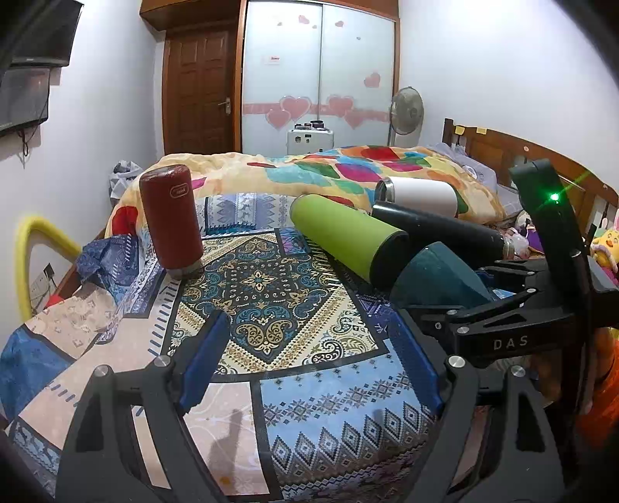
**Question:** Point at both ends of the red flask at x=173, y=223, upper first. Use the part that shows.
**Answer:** x=164, y=166 and x=188, y=280

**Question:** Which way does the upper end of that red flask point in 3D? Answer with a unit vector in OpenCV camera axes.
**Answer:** (0.02, -0.87, -0.50)

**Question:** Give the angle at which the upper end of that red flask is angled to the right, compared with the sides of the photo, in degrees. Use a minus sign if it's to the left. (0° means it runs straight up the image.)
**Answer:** -12

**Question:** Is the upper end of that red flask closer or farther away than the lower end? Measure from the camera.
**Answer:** closer

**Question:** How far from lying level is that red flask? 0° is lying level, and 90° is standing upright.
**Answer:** 89 degrees

